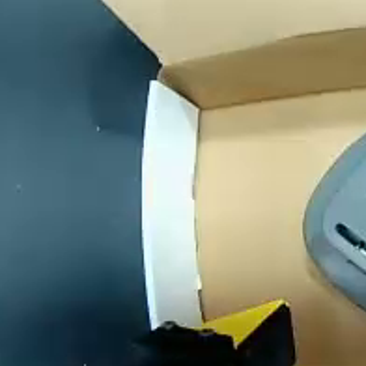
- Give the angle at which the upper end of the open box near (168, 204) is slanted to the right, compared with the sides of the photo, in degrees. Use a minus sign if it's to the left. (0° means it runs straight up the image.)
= 0
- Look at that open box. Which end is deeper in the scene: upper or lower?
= the upper end
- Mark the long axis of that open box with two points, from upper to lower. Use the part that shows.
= (176, 83) and (175, 325)
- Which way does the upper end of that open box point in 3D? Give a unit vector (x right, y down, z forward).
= (0.03, -0.98, 0.19)
